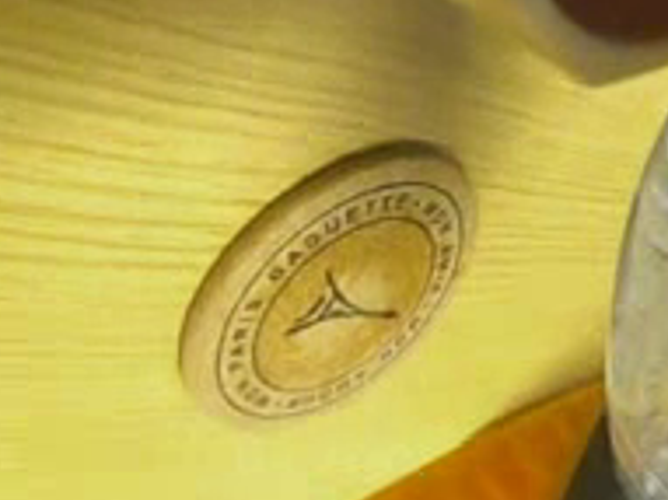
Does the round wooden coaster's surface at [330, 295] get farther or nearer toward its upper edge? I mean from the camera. Nearer.
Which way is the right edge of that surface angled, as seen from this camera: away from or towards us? Away.
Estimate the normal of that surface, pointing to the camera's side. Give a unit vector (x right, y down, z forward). (0.66, 0.54, -0.52)
